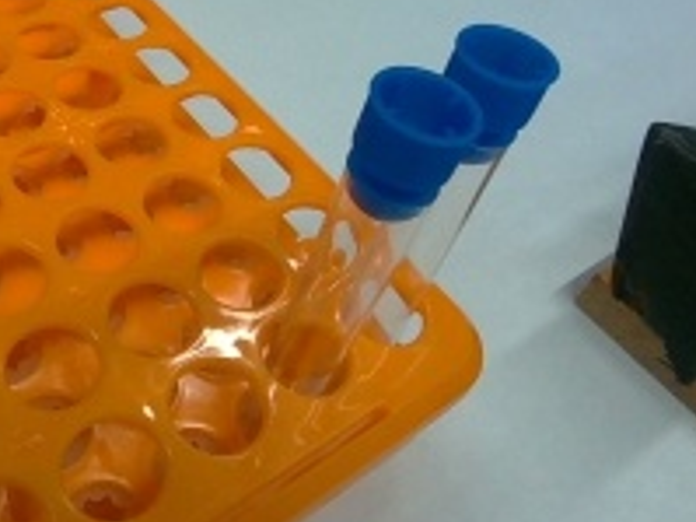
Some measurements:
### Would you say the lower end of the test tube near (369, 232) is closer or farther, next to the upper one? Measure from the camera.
Farther.

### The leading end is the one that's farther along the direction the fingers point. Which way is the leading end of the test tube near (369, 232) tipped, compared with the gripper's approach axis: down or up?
Down.

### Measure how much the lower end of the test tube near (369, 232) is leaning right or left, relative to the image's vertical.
26 degrees left.

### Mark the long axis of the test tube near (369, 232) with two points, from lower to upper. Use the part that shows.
(294, 388) and (443, 77)

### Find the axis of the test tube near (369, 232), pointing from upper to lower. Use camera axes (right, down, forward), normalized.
x=-0.25, y=0.53, z=0.81

